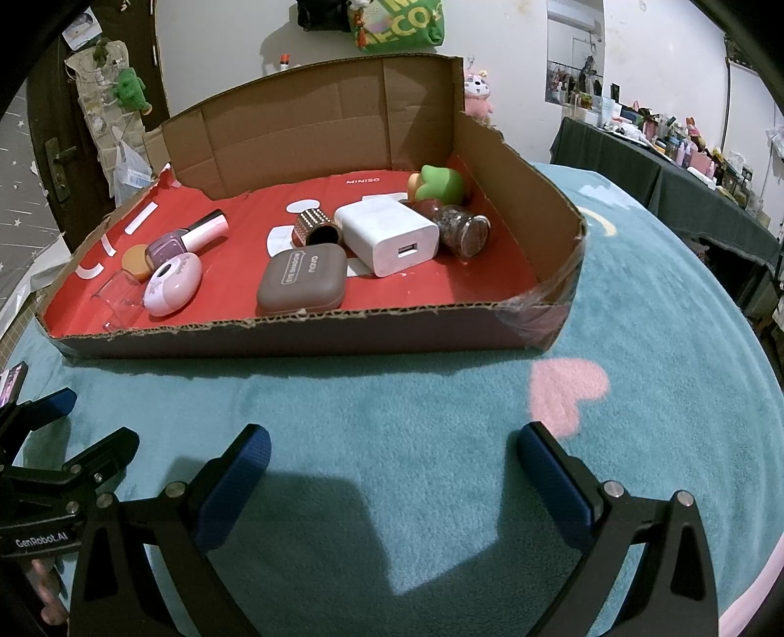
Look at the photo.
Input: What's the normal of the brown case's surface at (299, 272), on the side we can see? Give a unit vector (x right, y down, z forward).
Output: x=-0.06, y=-0.67, z=-0.74
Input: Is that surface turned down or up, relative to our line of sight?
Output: Up.
